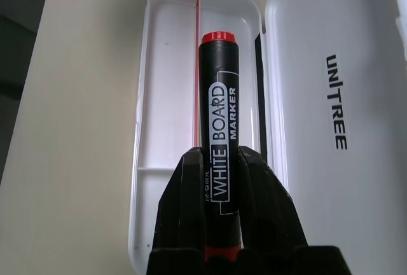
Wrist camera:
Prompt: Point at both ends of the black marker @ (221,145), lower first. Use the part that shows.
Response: (224,260) and (217,31)

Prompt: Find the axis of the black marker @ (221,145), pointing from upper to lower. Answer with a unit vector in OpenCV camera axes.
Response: (0.03, 1.00, -0.07)

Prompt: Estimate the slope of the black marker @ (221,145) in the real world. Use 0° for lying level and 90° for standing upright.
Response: 9°

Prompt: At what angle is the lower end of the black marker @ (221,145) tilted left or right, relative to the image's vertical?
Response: 2° right

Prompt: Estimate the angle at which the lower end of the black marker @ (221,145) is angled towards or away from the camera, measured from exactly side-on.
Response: 2° towards the camera

